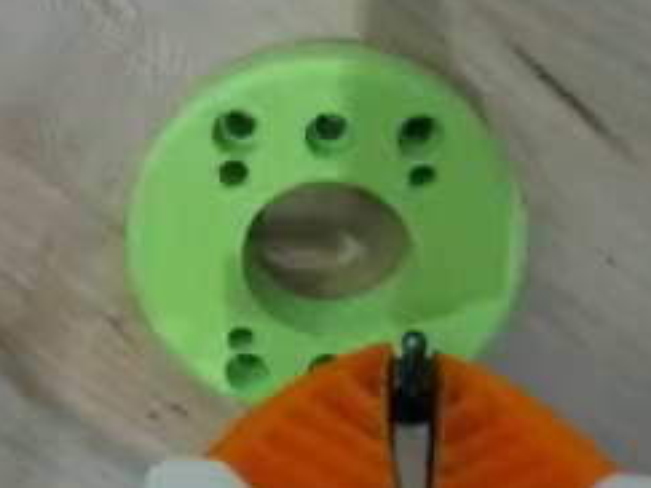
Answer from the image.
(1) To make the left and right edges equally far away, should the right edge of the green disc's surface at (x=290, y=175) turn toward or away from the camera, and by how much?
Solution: turn it 4 degrees away from the camera
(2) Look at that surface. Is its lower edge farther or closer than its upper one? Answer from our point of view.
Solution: farther
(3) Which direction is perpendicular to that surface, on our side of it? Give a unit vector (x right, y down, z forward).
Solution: (-0.03, 0.40, -0.92)
